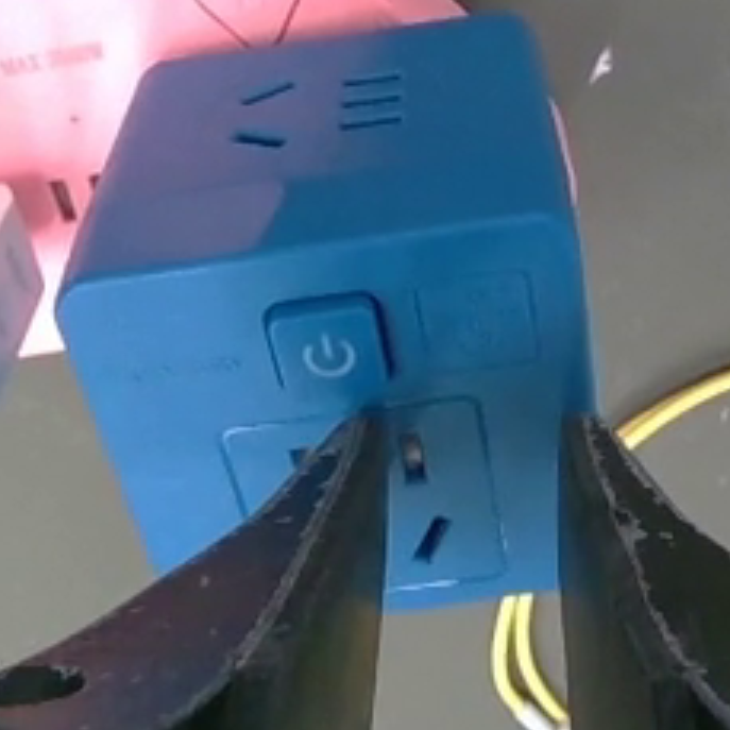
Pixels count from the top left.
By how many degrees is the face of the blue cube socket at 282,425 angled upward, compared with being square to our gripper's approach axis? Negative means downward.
20

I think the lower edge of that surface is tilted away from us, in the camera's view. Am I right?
yes

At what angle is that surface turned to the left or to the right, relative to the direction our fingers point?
3° to the right

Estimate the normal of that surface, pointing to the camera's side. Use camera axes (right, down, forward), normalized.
(-0.03, 0.56, -0.83)

